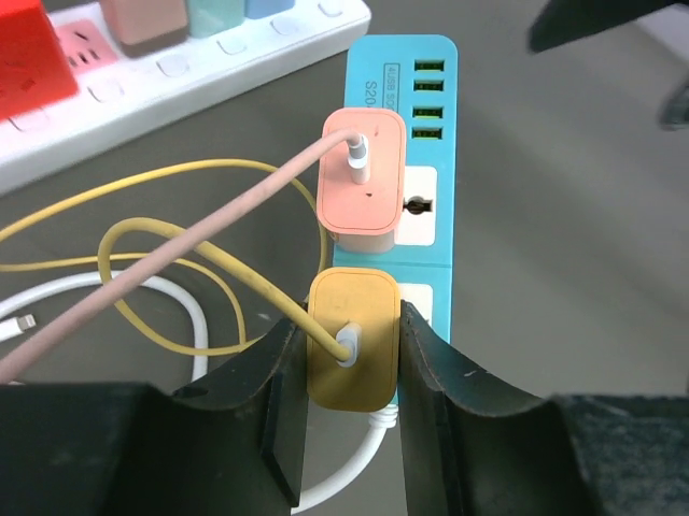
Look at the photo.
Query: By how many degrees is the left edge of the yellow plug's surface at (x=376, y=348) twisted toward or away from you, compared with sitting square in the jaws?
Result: 0°
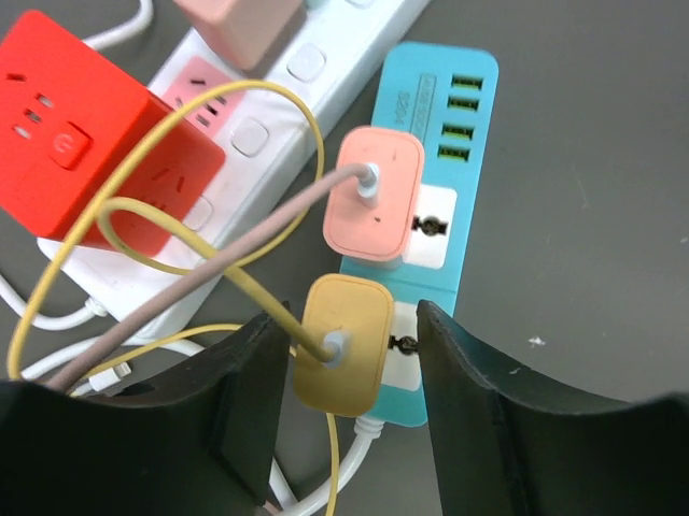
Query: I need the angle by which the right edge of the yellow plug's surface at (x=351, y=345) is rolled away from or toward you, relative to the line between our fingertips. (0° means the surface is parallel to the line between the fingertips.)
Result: 6° toward
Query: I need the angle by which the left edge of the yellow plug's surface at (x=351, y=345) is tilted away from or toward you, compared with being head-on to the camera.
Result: 7° away
